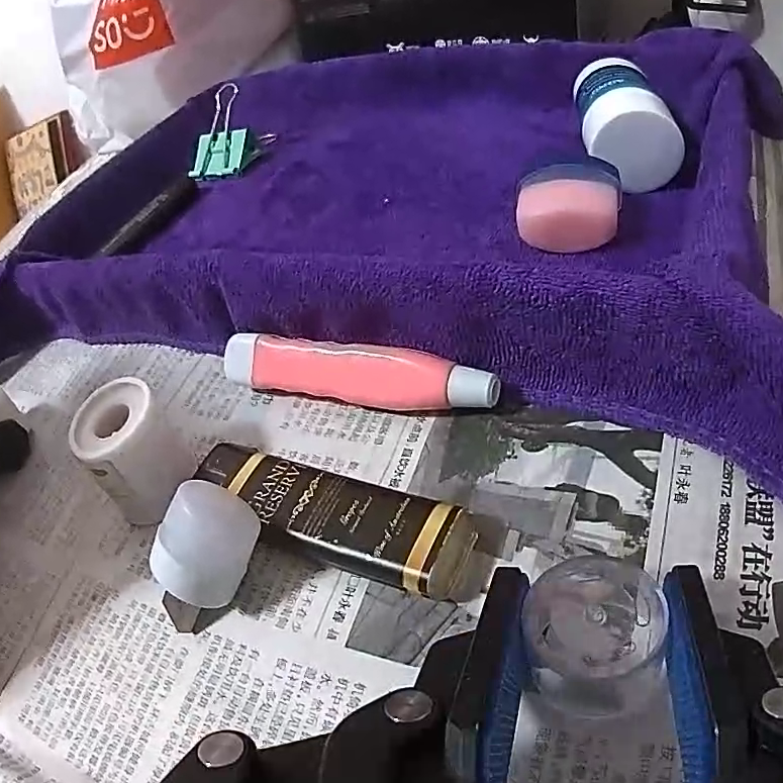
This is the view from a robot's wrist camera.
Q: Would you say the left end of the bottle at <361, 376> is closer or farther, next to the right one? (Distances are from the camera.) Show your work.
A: Ends: left <223, 358>; right <499, 395>
Axis, right to left (right, down, forward): [-0.89, -0.13, 0.44]
Result: Farther
